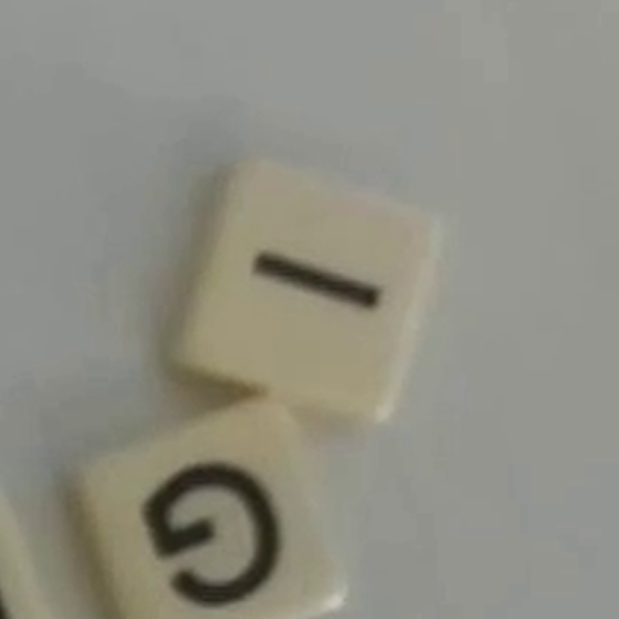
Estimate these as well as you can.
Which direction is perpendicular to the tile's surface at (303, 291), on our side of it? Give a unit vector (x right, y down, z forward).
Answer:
x=0.42, y=-0.19, z=-0.89
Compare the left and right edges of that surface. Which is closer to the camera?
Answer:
left
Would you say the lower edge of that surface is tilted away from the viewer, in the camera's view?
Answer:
no
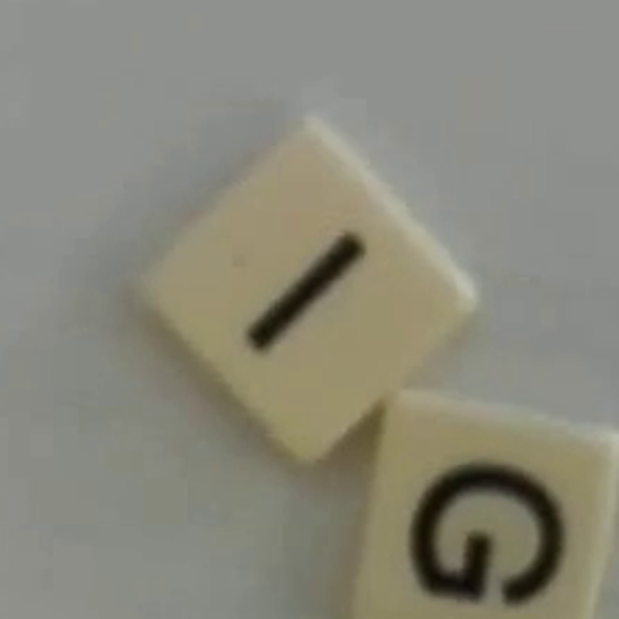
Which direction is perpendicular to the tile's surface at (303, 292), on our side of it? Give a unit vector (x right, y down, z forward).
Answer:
x=-0.02, y=0.00, z=-1.00
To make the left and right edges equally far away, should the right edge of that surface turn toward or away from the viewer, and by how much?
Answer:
turn it away from the viewer by 1°
